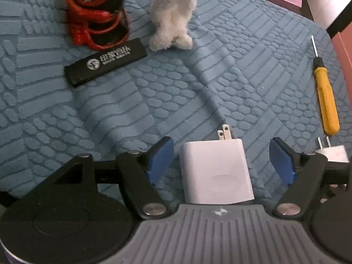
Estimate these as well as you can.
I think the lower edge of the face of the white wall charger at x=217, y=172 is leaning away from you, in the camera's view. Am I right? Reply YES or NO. NO
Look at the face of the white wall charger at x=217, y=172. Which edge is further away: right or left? Right.
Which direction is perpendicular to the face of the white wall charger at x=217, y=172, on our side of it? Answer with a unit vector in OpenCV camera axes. x=0.17, y=-0.32, z=-0.93
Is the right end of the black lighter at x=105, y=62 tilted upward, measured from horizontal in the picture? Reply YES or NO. YES
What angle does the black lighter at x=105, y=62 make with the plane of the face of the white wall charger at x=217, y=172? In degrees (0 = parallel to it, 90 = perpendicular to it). 1 degree.
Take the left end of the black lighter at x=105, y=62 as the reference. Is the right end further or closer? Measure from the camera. Further.
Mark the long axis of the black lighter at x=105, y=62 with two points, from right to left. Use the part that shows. x=144, y=46 and x=66, y=80
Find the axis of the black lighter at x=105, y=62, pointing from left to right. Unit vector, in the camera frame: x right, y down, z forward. x=0.80, y=-0.50, z=0.33
